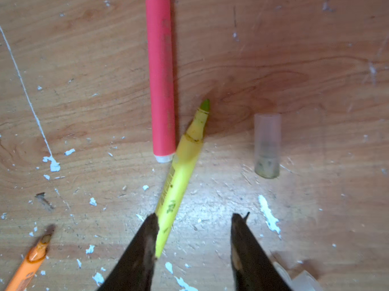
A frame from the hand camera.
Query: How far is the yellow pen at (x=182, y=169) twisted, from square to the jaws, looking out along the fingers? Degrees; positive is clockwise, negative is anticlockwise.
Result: 21
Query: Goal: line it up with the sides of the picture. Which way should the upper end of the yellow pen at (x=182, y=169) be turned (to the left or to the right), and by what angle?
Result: Turn it 19 degrees to the left.
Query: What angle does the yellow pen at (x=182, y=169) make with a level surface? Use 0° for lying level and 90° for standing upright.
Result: 4 degrees.
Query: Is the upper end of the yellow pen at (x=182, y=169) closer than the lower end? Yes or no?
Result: Yes.
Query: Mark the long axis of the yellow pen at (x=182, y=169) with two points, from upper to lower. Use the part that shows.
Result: (x=206, y=98) and (x=152, y=256)
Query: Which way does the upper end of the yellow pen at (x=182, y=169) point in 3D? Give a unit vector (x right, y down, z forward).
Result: [0.34, -0.90, -0.28]
